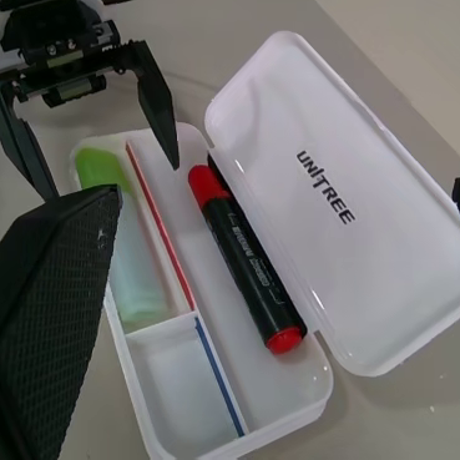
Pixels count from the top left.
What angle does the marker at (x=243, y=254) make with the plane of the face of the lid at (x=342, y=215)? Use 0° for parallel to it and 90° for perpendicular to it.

2 degrees

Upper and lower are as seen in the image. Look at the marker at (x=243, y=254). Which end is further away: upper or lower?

The upper end

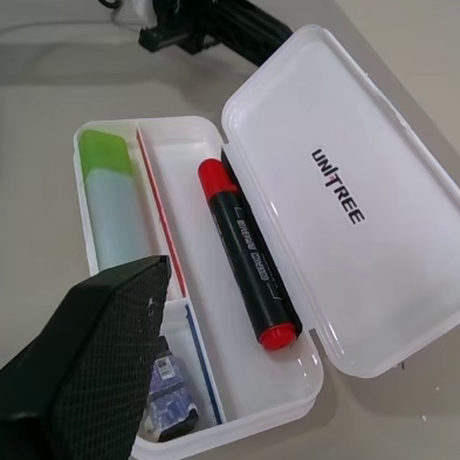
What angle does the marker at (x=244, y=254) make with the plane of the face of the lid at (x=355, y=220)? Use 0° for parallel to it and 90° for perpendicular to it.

2 degrees

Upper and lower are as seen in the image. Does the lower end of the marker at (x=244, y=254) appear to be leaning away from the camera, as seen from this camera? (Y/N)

N

